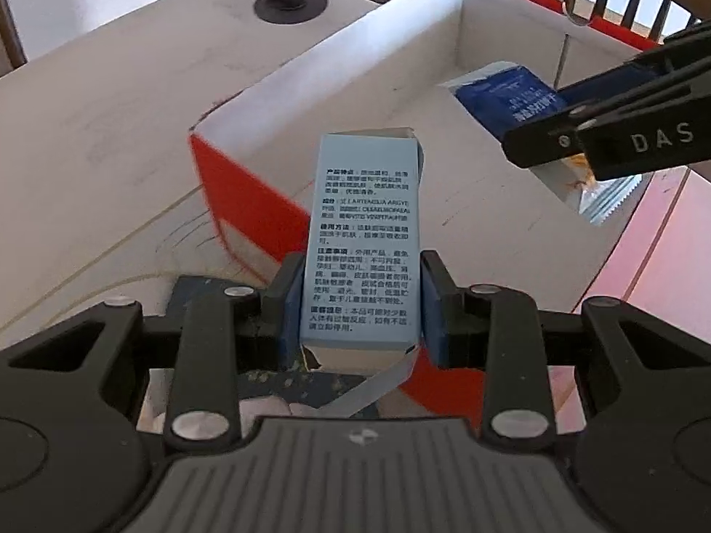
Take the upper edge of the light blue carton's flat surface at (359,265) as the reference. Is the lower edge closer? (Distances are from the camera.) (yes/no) Yes.
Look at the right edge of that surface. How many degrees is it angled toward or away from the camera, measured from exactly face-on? 3° toward.
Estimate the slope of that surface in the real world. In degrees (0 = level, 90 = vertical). 8°.
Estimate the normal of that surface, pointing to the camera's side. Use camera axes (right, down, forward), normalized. (-0.05, -0.41, -0.91)
